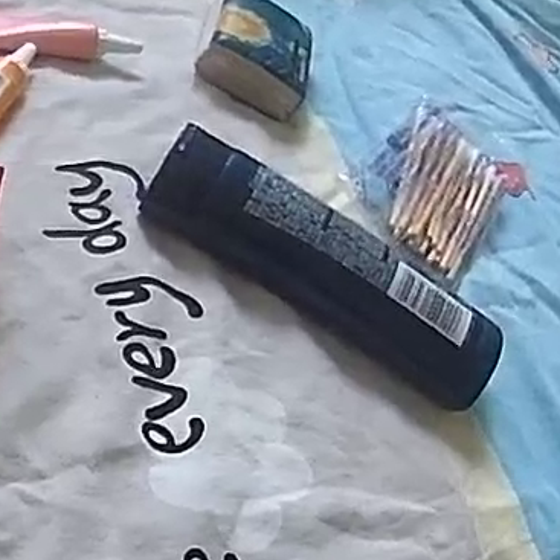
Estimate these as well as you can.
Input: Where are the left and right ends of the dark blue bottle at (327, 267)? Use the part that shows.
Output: (160, 159) and (487, 386)
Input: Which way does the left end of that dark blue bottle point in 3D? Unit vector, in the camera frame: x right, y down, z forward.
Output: (-0.84, -0.54, -0.10)
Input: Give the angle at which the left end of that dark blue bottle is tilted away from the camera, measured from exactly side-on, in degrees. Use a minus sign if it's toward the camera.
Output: -8
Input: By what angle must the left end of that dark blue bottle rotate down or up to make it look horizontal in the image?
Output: turn it down by 35°
